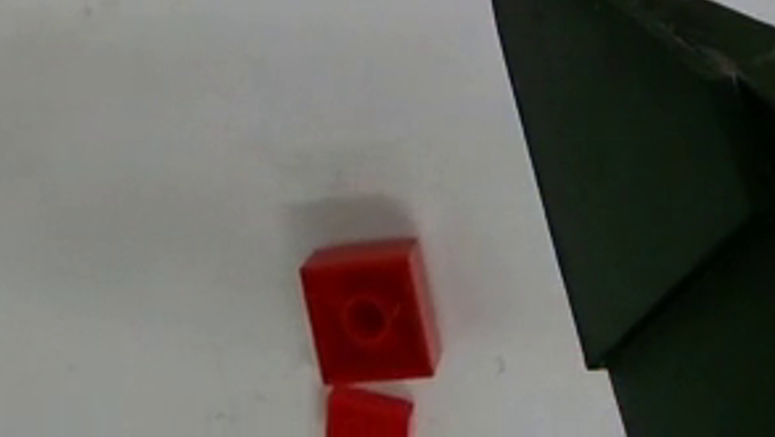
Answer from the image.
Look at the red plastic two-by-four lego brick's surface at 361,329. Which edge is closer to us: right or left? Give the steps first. Normal (right, down, forward): [-0.12, 0.27, -0.96]
Result: The right edge.
